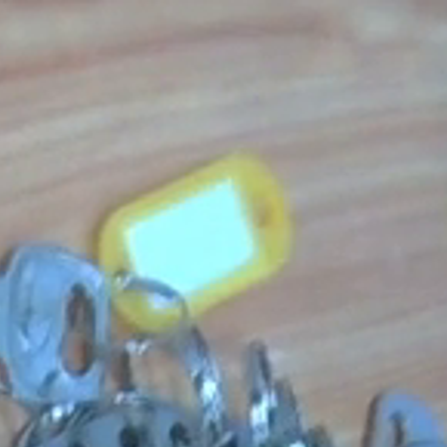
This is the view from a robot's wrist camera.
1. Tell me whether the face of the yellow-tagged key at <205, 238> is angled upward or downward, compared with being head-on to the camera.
Up.
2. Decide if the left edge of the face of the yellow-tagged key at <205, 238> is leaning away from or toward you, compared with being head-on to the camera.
Toward.
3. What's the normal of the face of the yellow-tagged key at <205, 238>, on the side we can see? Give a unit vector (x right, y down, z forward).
x=0.69, y=-0.32, z=-0.65
